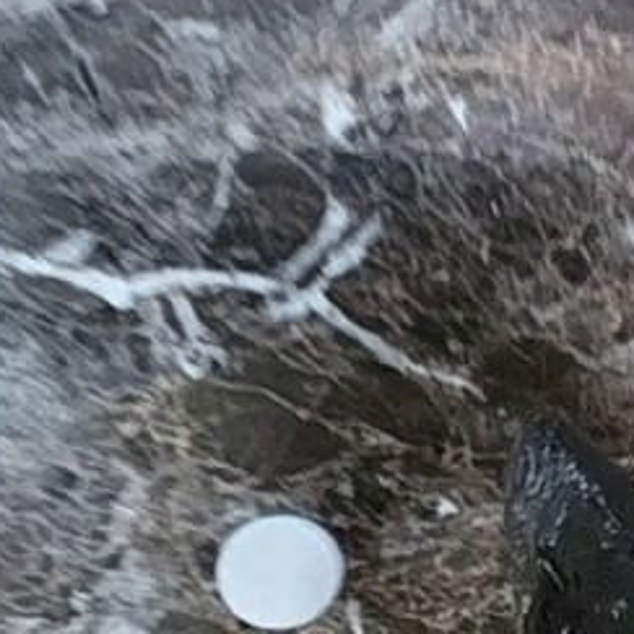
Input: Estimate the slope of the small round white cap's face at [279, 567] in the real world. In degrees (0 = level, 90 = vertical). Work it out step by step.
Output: Normal (right, down, forward): x=-0.01, y=-0.22, z=-0.98
Up: x=-0.08, y=-0.22, z=-0.97
Result: 4 deg
